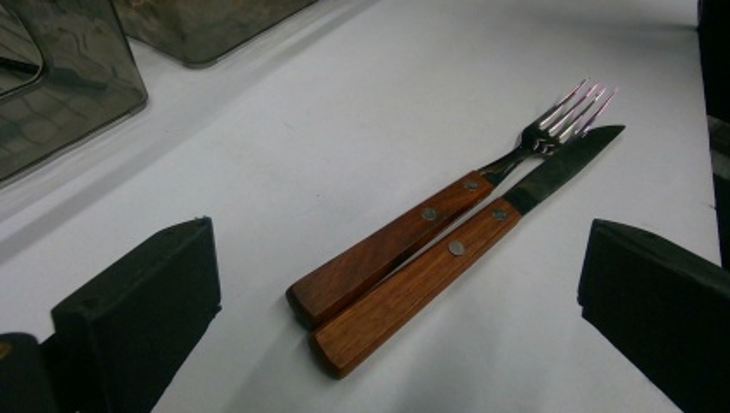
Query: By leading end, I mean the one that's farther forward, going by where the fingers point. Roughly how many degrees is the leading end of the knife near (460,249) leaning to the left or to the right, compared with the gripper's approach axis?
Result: right by 51°
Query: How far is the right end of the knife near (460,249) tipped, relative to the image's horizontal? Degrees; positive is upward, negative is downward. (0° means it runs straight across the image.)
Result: 39
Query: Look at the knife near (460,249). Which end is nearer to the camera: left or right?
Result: left
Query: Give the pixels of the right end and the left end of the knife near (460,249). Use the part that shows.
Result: (618,122) and (319,362)
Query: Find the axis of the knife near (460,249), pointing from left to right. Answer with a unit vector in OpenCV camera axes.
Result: x=0.75, y=-0.44, z=0.50
